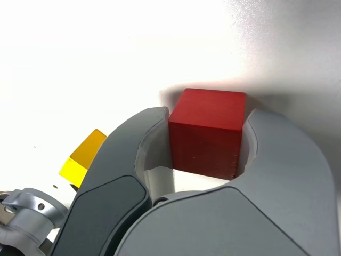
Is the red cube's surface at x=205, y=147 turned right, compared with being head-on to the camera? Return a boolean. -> False
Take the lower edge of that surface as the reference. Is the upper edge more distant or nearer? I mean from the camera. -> Nearer
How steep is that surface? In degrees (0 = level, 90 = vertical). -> 3 deg
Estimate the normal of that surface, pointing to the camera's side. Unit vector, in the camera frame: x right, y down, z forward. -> (-0.31, 0.55, -0.77)
